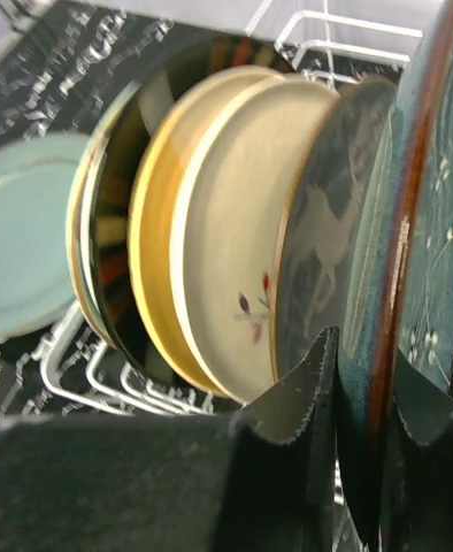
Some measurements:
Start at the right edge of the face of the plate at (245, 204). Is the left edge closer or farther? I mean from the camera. closer
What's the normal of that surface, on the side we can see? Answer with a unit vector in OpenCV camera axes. (0.70, 0.17, -0.70)
